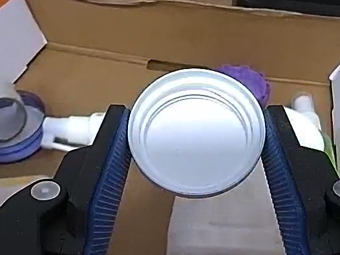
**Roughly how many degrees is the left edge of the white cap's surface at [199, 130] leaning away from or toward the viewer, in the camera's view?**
toward the viewer by 4 degrees

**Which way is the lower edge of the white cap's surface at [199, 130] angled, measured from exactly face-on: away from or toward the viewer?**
toward the viewer

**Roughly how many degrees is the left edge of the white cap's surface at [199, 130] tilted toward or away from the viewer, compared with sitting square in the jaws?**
toward the viewer by 3 degrees

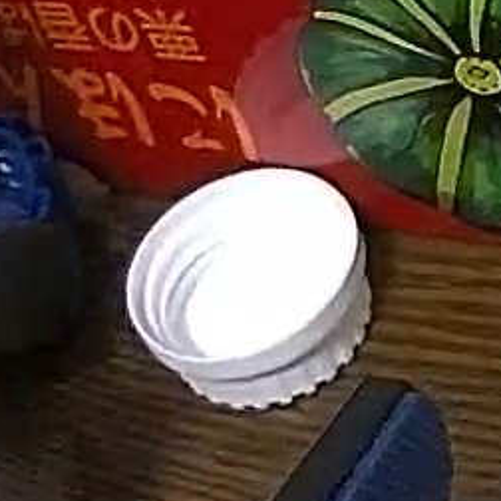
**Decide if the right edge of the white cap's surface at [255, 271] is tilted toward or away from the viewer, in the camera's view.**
toward the viewer

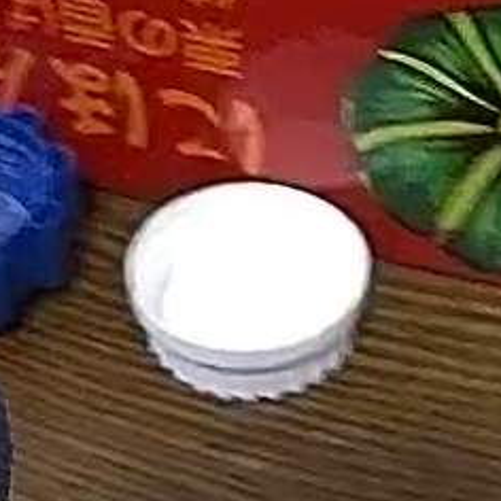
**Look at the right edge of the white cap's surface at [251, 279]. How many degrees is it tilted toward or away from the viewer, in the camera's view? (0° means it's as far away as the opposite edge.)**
toward the viewer by 4 degrees

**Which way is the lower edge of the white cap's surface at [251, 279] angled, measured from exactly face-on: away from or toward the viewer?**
toward the viewer

